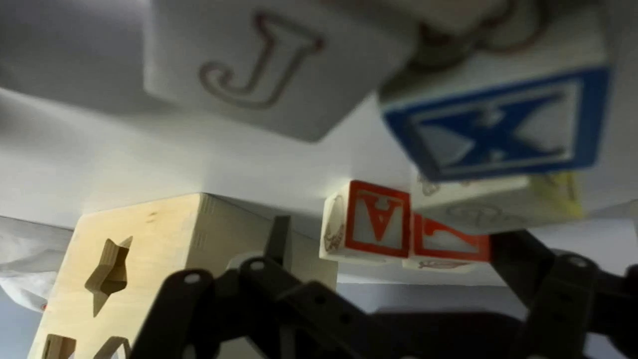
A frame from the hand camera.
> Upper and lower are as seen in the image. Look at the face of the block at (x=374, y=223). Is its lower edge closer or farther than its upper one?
closer
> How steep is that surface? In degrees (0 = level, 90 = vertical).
89°
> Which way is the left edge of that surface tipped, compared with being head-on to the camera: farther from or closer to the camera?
closer
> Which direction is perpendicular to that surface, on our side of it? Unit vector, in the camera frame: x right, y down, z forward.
x=0.12, y=-0.39, z=-0.91
